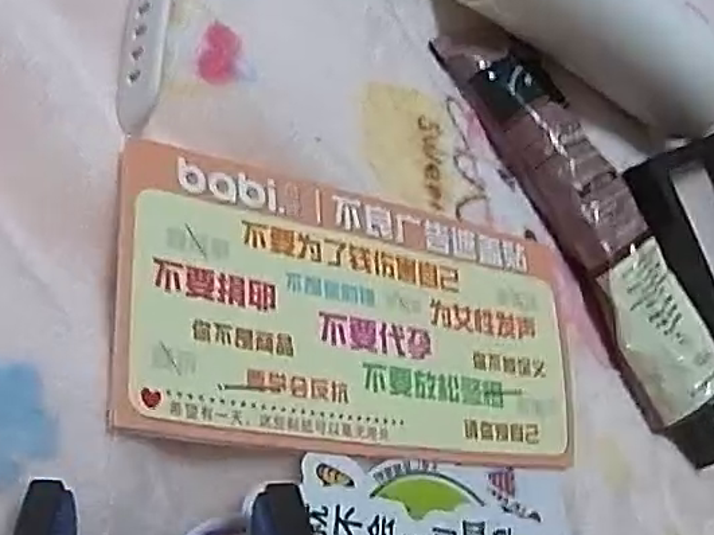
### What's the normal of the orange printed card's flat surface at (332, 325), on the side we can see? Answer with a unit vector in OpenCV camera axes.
x=0.58, y=-0.37, z=-0.73

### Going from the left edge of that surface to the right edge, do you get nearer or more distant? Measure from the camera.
more distant

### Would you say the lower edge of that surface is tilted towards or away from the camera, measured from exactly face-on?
towards

